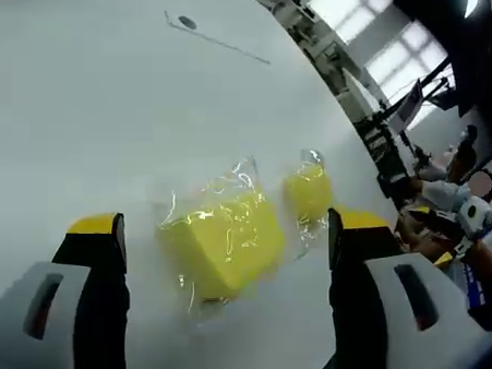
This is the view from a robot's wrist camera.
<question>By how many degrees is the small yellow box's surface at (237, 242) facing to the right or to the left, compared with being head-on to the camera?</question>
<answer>39° right</answer>
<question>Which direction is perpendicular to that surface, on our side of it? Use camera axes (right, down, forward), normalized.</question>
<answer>[0.64, -0.41, -0.65]</answer>
